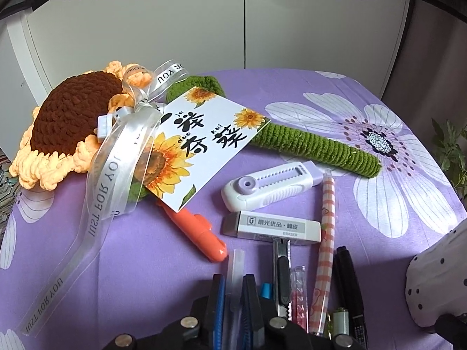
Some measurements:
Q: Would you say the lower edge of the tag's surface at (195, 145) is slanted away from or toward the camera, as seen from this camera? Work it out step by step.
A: Normal (right, down, forward): [0.03, -0.54, -0.84]
Result: Toward
